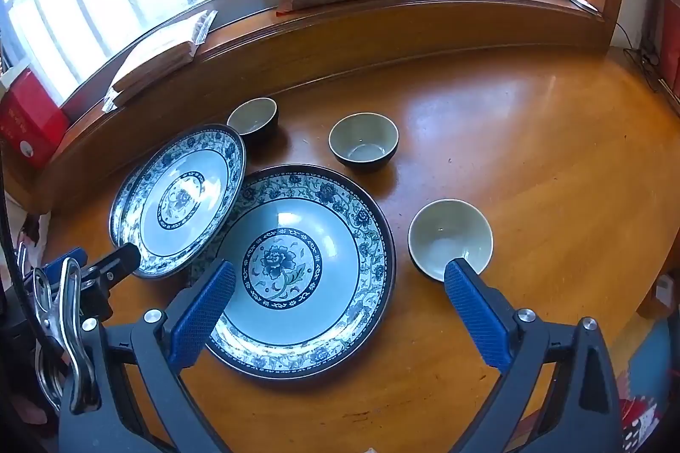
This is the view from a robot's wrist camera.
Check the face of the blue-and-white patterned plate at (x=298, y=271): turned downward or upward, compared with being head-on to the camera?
up
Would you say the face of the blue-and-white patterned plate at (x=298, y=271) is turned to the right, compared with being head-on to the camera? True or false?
false
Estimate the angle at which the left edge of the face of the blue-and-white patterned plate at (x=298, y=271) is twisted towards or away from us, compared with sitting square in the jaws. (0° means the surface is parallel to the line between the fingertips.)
9 degrees away
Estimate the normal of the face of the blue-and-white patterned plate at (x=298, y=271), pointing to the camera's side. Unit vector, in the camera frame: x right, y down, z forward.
x=-0.16, y=-0.40, z=-0.90
